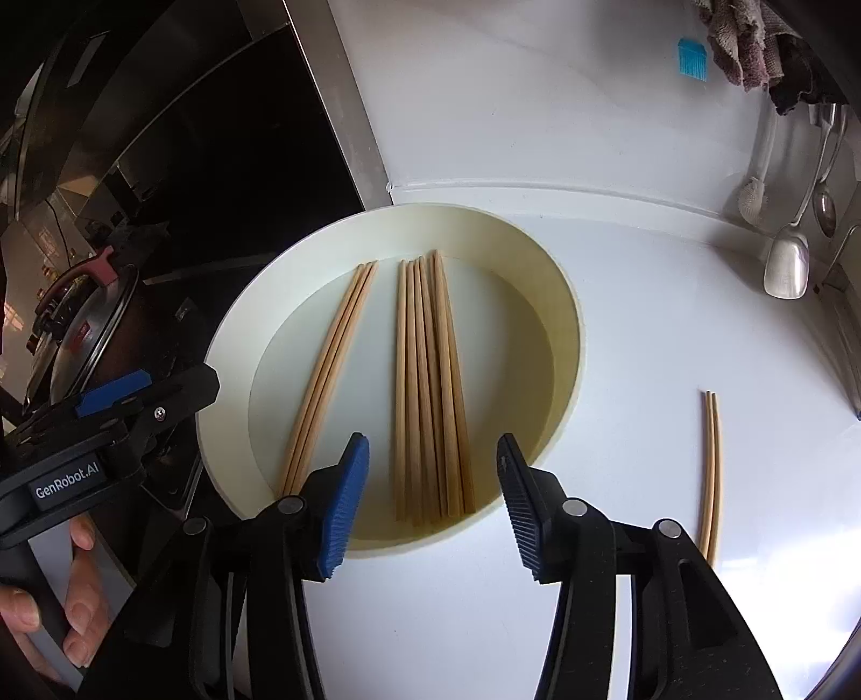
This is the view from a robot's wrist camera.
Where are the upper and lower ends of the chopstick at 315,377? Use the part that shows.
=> 362,263 and 278,493
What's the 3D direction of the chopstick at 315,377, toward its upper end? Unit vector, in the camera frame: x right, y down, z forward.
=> x=0.18, y=-0.83, z=0.53
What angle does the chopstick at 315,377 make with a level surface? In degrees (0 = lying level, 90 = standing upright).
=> 0 deg
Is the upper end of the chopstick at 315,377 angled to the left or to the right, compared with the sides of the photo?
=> To the right
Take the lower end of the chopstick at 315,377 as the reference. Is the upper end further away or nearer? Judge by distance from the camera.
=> Further away
